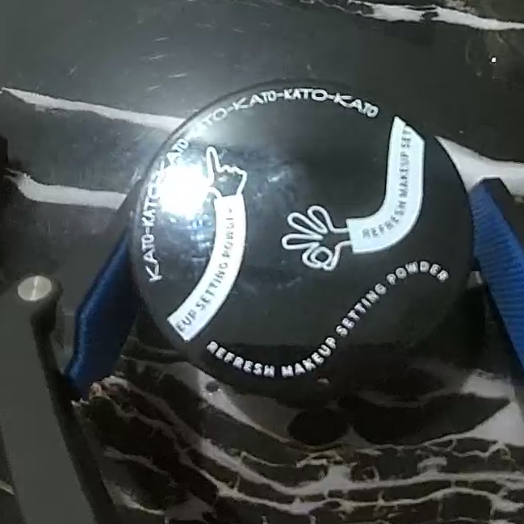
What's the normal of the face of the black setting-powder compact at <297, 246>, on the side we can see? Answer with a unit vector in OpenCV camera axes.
(-0.10, -0.23, -0.97)

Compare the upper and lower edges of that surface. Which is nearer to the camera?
the lower edge

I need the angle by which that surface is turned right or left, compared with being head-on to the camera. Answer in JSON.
{"direction": "left", "degrees": 2}

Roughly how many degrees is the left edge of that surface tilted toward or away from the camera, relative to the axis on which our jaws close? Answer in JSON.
{"direction": "none", "degrees": 0}

